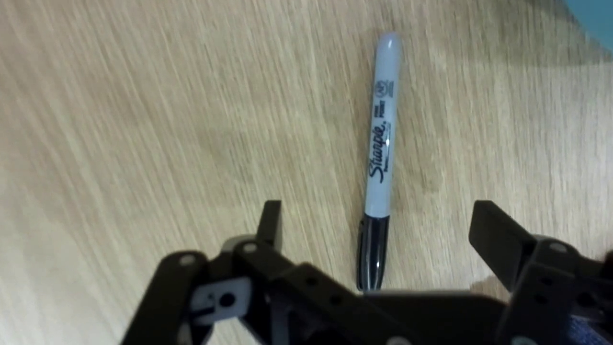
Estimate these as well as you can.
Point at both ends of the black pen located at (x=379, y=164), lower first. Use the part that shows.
(x=370, y=291) and (x=389, y=32)
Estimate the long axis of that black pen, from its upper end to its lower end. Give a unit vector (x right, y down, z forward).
x=-0.02, y=0.97, z=0.25
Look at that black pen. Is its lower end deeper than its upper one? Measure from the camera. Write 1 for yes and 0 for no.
1
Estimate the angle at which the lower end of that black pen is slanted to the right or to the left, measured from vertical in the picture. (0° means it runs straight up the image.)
To the left by 4°
